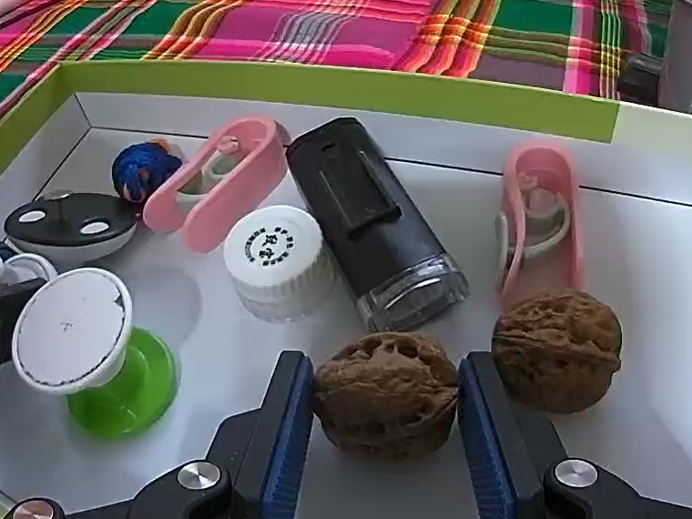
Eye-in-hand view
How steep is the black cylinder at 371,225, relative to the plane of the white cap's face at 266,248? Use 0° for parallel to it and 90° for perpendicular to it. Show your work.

Ends: upper 316,125; lower 426,326
Axis, lower to upper (right, down, forward): x=-0.35, y=-0.74, z=0.57
Other normal: x=-0.15, y=-0.56, z=-0.82
Result: 0 degrees

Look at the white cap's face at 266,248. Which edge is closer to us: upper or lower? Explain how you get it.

Normal (right, down, forward): x=-0.15, y=-0.56, z=-0.82
Result: lower

